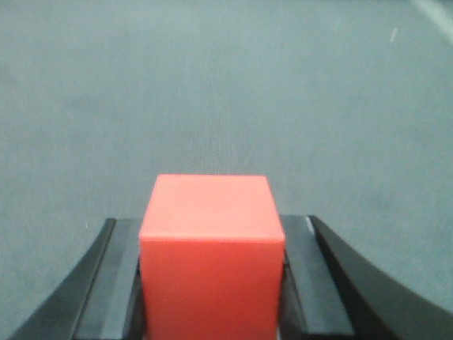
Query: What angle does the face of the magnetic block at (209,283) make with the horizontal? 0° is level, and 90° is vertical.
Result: 70°
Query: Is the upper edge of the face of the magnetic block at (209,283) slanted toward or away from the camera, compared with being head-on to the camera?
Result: toward the camera
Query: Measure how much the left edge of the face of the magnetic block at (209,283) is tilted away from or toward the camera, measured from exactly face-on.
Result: toward the camera by 2°
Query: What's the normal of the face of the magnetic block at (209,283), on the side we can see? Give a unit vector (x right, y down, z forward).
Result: x=0.06, y=0.43, z=-0.90
